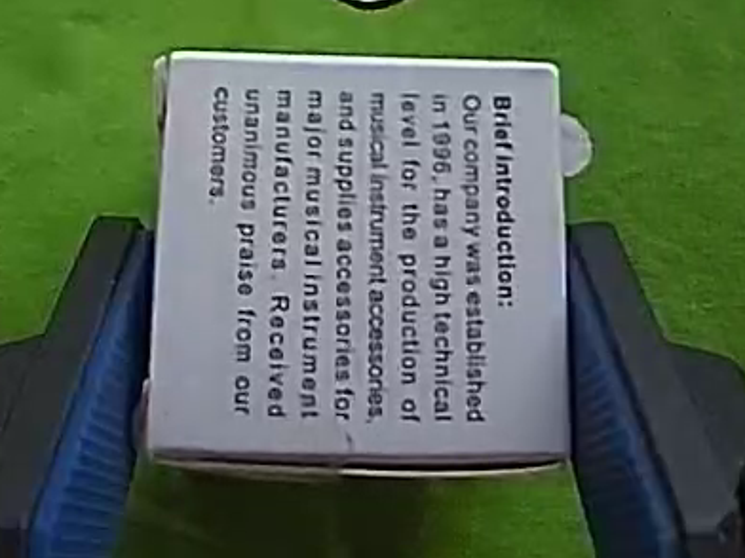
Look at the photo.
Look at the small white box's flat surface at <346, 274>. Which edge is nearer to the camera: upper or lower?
The lower edge.
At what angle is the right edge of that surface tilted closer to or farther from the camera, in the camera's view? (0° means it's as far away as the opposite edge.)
Farther from the camera by 6°.
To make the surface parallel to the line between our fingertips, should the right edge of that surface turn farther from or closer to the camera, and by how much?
Turn it closer to the camera by 5°.
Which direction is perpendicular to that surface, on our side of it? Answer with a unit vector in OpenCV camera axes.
x=0.12, y=-0.15, z=-0.98
